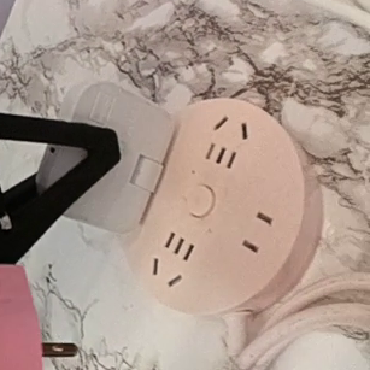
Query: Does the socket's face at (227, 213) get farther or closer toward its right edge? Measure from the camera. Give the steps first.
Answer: Normal (right, down, forward): x=-0.54, y=-0.23, z=-0.81
Result: Closer.
